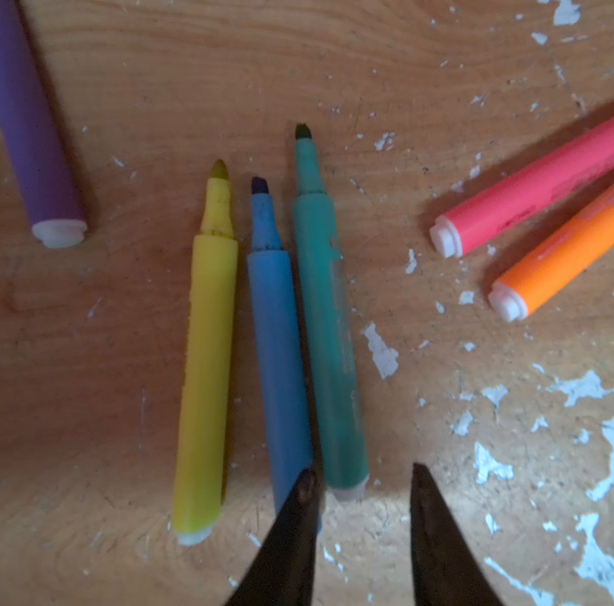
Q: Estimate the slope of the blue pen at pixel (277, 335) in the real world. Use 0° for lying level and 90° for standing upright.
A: 1 degree
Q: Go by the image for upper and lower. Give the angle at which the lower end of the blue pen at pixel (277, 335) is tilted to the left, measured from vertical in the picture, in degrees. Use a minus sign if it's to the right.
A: -7
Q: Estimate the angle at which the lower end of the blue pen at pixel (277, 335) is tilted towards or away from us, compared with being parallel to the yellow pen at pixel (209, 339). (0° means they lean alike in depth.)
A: towards by 4 degrees
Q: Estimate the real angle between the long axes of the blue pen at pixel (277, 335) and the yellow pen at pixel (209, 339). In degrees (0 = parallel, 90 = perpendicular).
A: 12 degrees
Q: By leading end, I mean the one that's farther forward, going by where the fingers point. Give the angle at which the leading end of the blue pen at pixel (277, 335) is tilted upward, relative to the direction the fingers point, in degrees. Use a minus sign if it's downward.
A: 61
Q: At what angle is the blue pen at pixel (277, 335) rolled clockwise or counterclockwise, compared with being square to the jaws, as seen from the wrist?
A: CCW by 9 degrees
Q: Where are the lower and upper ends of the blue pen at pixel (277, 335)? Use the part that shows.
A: (297, 506) and (258, 176)
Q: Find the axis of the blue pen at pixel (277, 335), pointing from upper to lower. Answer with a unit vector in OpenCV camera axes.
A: (0.13, 0.99, -0.04)
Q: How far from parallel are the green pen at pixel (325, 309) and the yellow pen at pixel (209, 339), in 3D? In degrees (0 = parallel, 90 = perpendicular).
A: 12 degrees
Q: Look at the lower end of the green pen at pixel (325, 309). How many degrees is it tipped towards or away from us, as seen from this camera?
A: 0 degrees
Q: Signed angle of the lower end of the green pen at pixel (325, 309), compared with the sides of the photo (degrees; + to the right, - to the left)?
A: 7
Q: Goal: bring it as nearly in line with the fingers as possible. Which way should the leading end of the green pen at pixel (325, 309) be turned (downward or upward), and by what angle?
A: turn it down by 61 degrees
